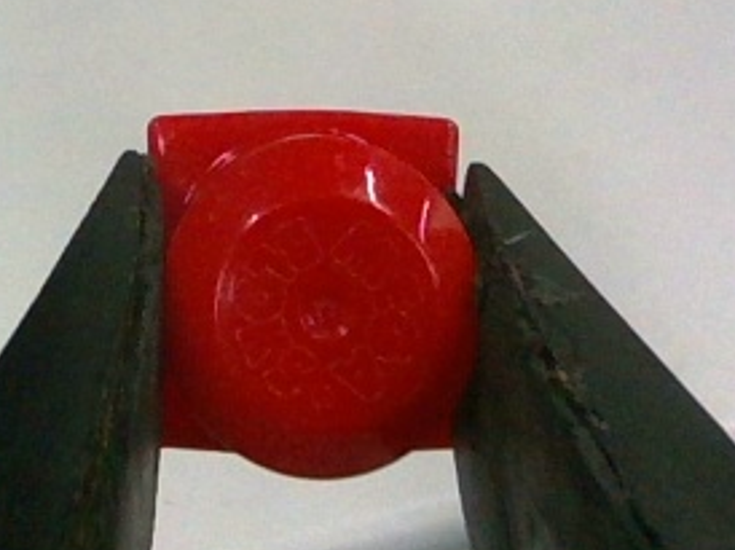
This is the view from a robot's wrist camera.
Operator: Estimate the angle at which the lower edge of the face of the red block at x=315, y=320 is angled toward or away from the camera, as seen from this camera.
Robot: 12° away
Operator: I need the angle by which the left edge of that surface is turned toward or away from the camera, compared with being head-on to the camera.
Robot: 7° toward
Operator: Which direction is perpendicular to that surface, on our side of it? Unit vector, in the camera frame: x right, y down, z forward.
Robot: (0.16, 0.18, -0.97)
